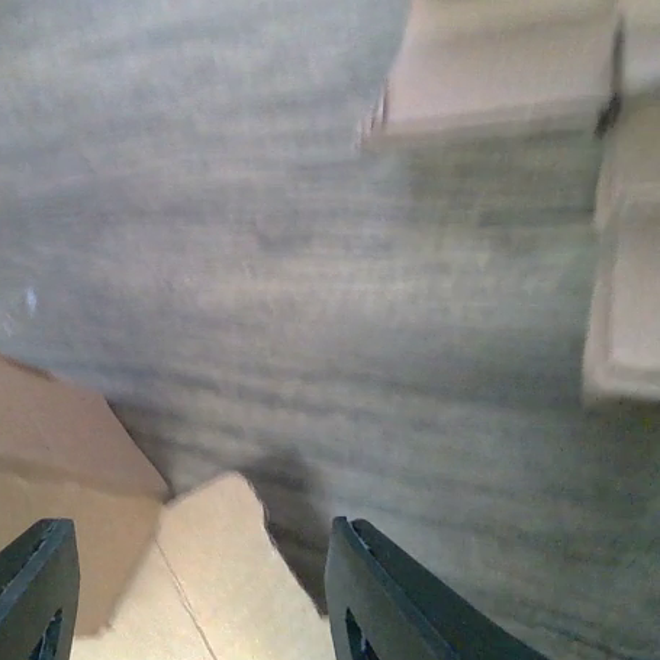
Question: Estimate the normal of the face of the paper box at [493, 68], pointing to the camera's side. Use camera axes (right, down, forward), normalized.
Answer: x=-0.19, y=-0.70, z=-0.69

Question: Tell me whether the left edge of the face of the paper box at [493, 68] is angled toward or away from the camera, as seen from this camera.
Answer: away from the camera

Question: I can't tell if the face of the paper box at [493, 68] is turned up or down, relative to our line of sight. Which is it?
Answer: up

